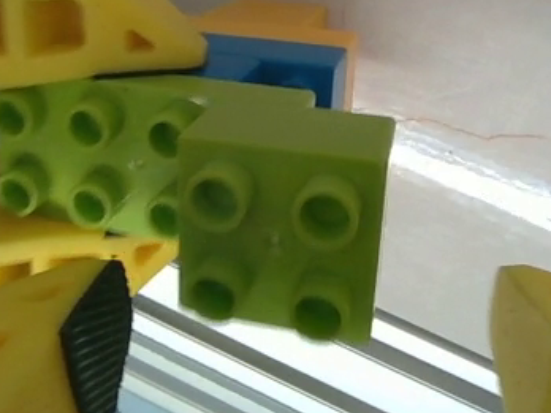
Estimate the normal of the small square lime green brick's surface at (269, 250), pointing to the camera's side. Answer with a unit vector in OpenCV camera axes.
[-0.20, 0.40, -0.90]
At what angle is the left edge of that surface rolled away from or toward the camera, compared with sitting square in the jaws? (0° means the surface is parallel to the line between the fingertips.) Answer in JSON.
{"direction": "away", "degrees": 9}
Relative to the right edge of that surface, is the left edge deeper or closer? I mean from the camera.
deeper
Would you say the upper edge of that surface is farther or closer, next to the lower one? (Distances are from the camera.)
closer
